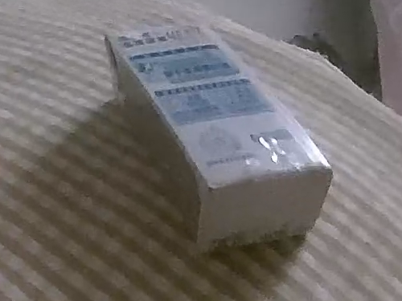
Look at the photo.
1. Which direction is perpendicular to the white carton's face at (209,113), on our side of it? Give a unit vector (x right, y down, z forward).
(0.05, -0.73, -0.68)
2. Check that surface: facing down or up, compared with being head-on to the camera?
up
